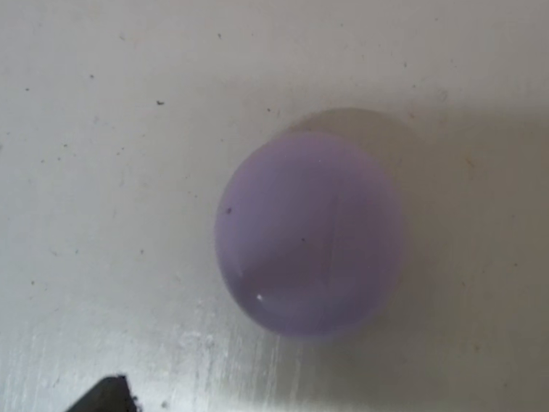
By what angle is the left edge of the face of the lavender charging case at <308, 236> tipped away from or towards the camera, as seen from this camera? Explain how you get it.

Normal (right, down, forward): (-0.20, 0.09, -0.98)
Result: away from the camera by 8 degrees

